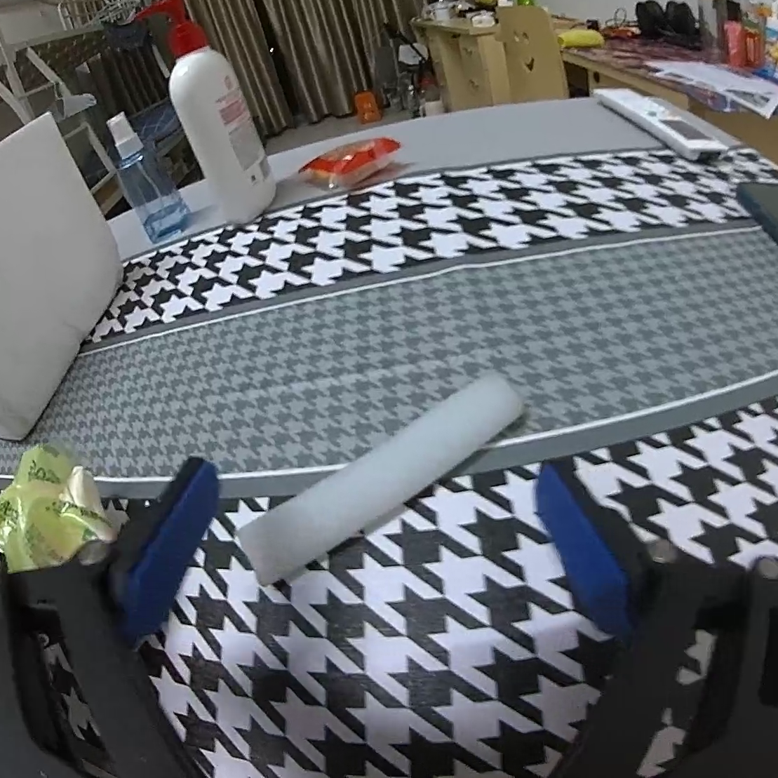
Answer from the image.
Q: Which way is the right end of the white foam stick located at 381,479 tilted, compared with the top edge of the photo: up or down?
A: up
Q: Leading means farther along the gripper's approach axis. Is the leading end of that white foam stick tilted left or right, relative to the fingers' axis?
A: right
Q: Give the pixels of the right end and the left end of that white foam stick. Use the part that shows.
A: 511,385 and 246,563
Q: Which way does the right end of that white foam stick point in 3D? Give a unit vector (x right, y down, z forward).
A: [0.82, -0.55, 0.17]
